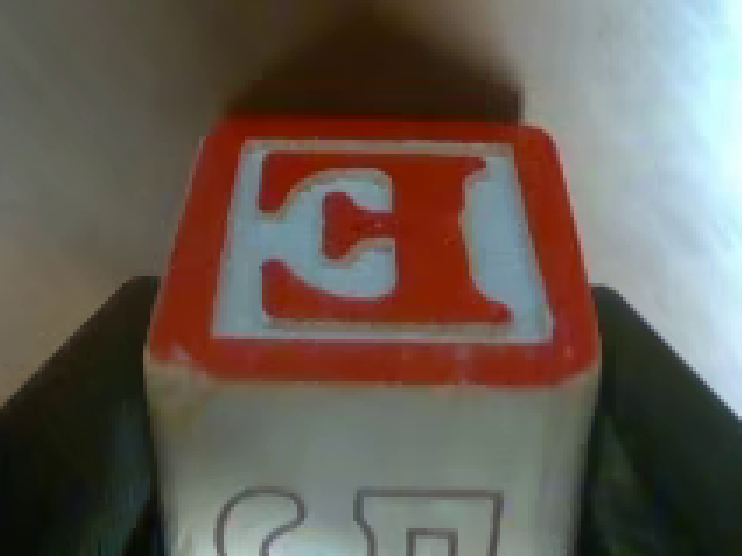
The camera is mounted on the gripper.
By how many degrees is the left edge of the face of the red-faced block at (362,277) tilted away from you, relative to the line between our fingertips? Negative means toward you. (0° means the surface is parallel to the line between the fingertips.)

-1

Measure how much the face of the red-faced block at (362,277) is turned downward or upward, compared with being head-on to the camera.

Upward by 48°

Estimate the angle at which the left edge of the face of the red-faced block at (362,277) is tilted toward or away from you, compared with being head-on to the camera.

Toward me by 2°

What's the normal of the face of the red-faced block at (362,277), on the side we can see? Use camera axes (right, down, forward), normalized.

(0.02, -0.74, -0.67)

